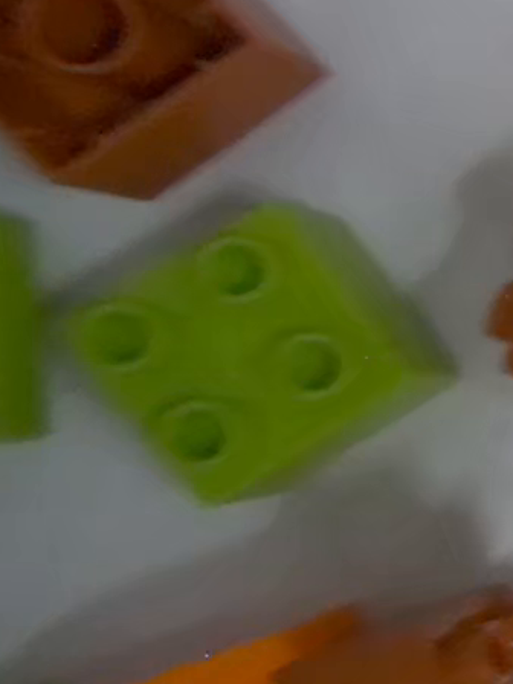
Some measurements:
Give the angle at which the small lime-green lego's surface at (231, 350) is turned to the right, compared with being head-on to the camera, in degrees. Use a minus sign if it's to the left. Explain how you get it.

Normal (right, down, forward): [-0.44, 0.01, -0.90]
Result: -27

